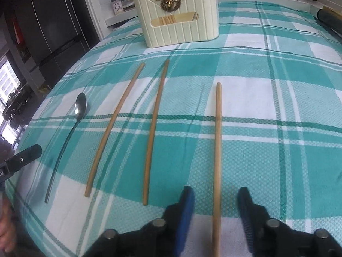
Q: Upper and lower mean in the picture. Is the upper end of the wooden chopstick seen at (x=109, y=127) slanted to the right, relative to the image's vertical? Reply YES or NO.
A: YES
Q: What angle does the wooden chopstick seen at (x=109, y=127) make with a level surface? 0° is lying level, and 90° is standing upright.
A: 0 degrees.
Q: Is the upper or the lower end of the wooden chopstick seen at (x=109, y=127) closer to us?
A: Lower.
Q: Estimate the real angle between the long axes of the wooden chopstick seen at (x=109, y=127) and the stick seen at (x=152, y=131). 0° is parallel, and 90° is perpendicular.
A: 7 degrees.
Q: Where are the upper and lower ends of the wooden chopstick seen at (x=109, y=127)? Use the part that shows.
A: (x=144, y=63) and (x=86, y=197)
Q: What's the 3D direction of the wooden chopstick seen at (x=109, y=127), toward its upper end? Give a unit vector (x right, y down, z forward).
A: x=0.17, y=-0.79, z=0.59
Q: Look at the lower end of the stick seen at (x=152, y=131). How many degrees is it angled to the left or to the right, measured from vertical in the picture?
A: 9 degrees left.
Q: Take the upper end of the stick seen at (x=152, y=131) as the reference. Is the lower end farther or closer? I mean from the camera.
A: Closer.
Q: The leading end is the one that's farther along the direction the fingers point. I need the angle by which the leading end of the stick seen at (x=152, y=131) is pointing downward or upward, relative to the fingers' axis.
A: 42 degrees up.
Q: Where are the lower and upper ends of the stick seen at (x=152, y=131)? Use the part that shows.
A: (x=145, y=205) and (x=168, y=58)
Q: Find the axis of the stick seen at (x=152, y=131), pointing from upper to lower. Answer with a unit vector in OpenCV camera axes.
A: x=-0.06, y=0.78, z=-0.63
